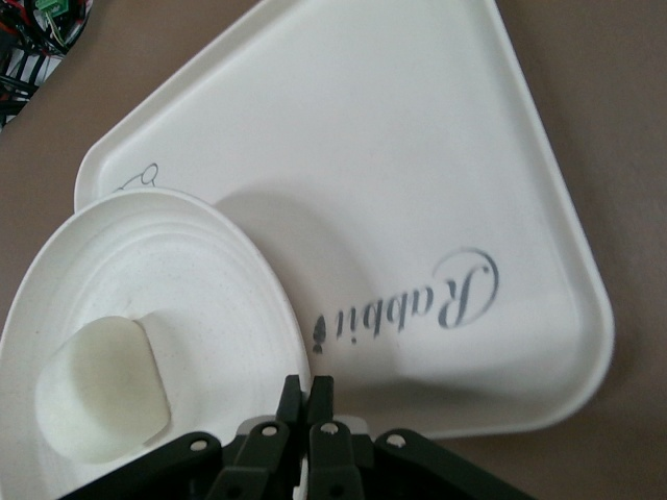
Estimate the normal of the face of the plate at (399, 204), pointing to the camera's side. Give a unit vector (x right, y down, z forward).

(-0.53, -0.12, -0.84)

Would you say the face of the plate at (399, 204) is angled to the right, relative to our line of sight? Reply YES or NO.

NO

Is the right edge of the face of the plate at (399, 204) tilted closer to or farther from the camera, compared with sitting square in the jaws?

Closer

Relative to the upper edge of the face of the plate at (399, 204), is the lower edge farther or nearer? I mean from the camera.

Nearer

